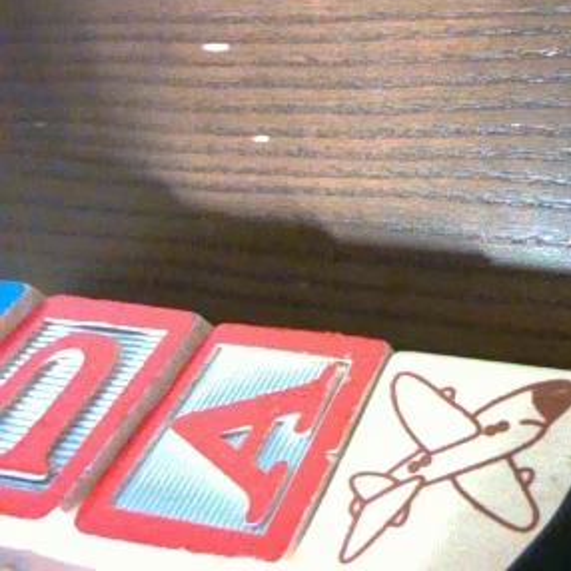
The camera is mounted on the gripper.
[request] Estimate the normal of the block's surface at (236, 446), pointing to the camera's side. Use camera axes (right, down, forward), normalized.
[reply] (-0.45, -0.49, -0.75)
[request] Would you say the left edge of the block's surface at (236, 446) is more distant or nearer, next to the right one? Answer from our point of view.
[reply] more distant
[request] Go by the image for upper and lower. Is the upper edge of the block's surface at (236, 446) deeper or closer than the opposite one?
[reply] deeper
